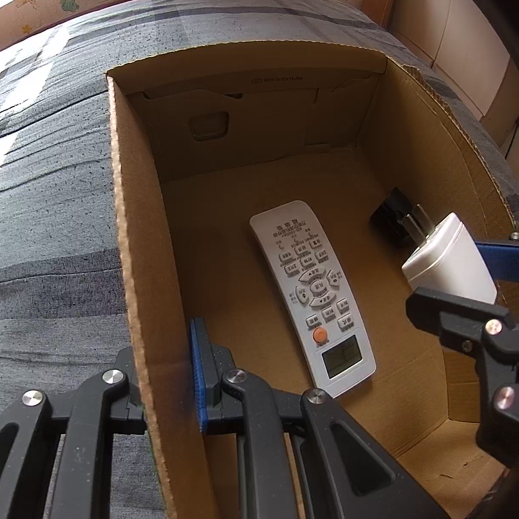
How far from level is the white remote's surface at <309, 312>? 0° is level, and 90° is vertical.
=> 6 degrees
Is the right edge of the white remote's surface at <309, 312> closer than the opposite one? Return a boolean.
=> false
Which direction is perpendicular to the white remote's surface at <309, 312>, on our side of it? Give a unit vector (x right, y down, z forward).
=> [0.18, -0.26, -0.95]
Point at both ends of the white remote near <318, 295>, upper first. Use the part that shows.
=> <275, 203> and <350, 390>
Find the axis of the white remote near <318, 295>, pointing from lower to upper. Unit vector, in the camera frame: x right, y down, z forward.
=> [-0.41, -0.89, 0.18]
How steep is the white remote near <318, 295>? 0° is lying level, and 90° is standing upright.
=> 6 degrees
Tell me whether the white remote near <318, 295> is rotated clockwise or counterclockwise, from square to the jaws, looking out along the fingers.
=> counterclockwise
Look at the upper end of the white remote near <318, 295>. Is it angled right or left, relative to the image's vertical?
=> left
